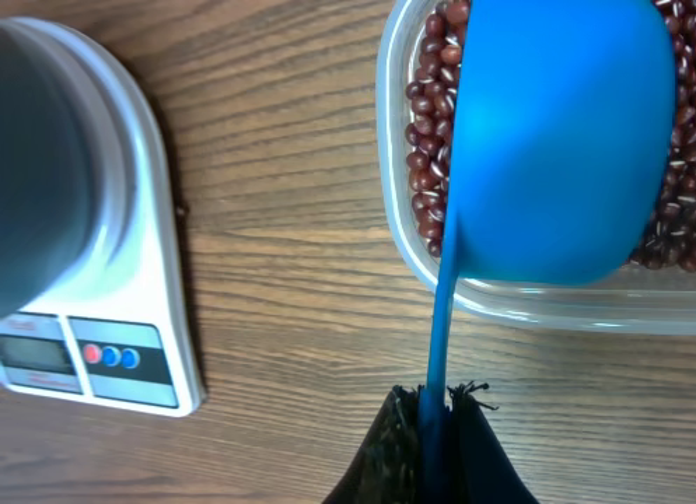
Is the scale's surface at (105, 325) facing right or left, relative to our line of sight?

Left

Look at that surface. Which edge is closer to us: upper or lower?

Upper

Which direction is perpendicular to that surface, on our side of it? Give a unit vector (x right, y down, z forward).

[-0.43, 0.28, -0.86]

